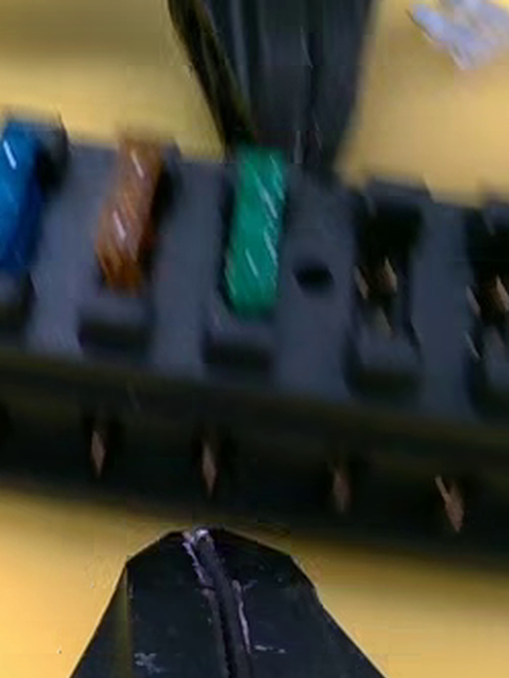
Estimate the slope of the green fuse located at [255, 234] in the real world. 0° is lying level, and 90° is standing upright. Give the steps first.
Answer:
Ends: upper [265, 150]; lower [246, 313]
Axis, lower to upper (right, down, forward): (0.08, -0.82, 0.57)
Up: (0.18, -0.55, -0.82)
Result: 0°
